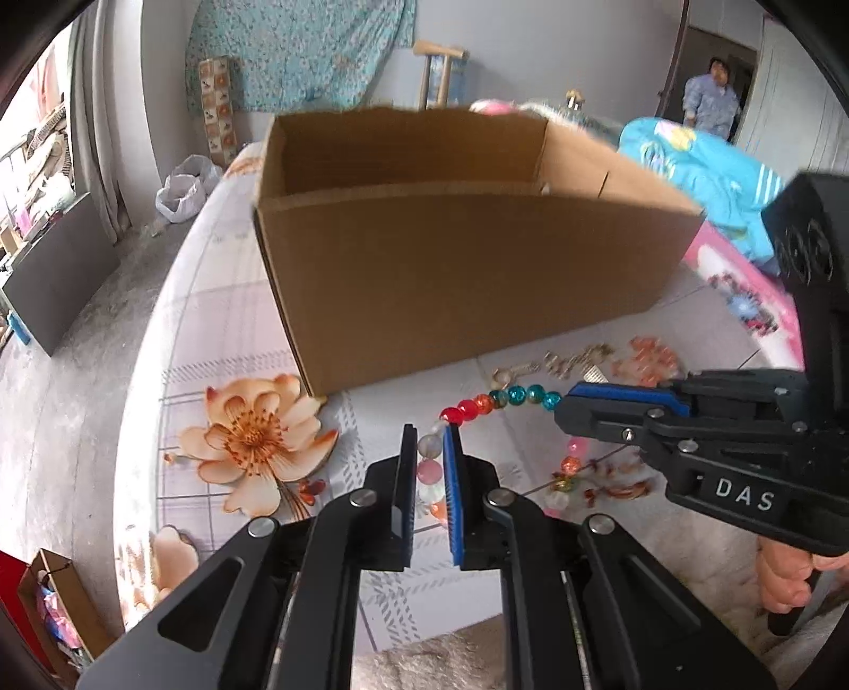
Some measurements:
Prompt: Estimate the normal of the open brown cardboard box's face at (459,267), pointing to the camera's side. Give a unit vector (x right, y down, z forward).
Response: x=0.35, y=0.76, z=-0.55

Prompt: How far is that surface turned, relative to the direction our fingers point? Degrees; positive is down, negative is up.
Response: 40

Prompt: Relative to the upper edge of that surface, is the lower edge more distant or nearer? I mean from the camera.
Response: more distant

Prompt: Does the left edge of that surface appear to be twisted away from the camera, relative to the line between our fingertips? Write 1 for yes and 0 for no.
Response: 0

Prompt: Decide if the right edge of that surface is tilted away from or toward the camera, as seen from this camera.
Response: away

